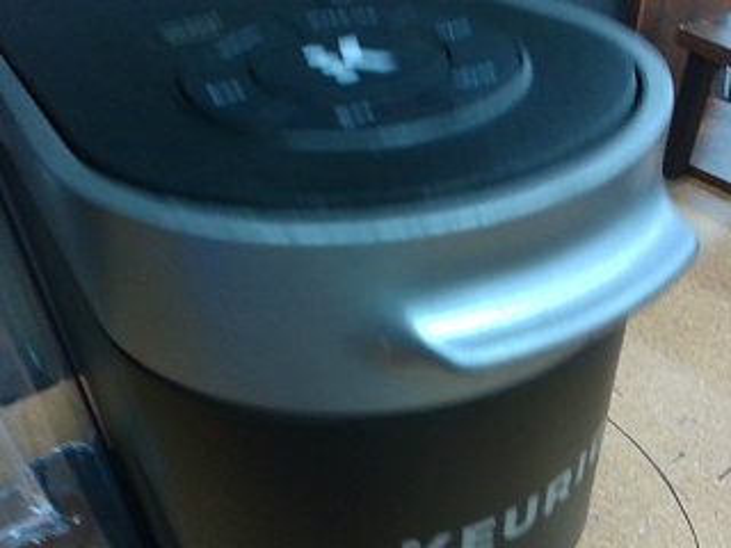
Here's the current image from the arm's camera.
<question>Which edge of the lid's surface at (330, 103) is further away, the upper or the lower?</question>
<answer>upper</answer>
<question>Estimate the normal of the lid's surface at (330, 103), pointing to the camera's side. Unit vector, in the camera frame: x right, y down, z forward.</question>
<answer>(-0.06, -0.79, -0.61)</answer>
